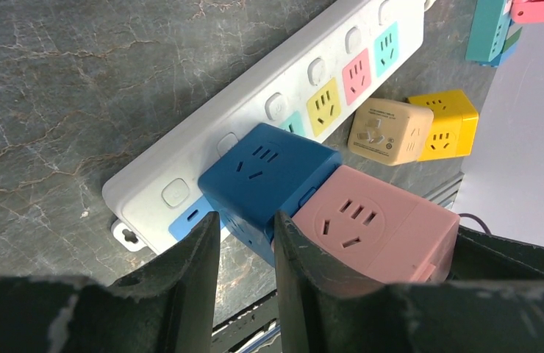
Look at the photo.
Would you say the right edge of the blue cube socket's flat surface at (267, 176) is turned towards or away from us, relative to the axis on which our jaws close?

Towards us.

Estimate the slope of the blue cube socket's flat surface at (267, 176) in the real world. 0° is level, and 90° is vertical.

88°.

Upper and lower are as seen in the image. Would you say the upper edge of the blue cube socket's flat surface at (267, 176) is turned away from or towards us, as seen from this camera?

Away from us.

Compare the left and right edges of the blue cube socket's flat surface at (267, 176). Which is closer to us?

The right edge.

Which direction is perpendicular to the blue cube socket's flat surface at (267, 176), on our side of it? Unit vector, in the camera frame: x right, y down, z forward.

x=-0.29, y=-0.62, z=-0.73

